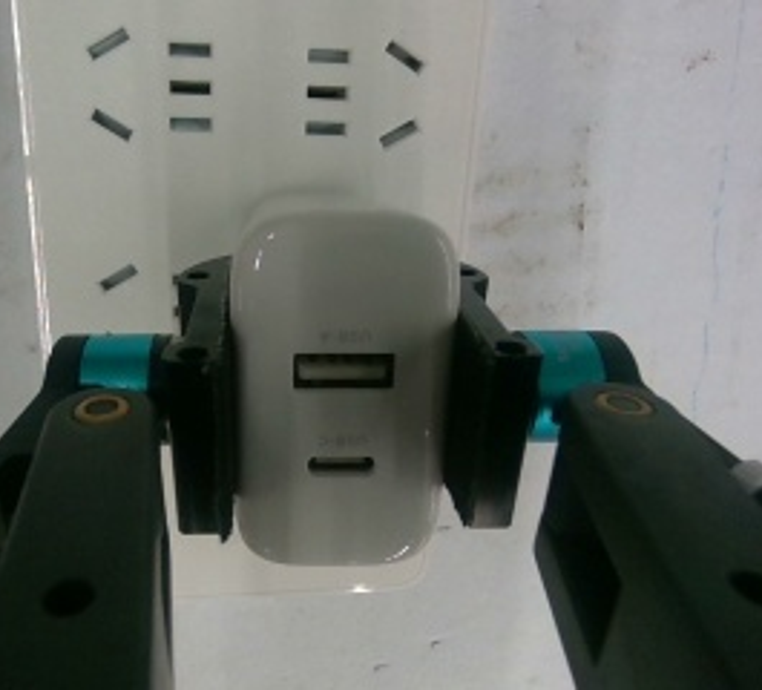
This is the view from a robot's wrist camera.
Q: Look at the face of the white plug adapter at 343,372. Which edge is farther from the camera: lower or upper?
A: the lower edge
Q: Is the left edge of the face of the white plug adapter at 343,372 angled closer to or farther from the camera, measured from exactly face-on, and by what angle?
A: closer to the camera by 5°
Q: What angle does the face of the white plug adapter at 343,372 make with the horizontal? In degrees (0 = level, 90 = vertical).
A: 7°
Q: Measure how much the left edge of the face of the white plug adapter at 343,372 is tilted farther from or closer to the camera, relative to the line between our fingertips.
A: farther from the camera by 1°
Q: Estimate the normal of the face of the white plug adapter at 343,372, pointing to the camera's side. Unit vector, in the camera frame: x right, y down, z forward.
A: [0.14, 0.27, -0.95]
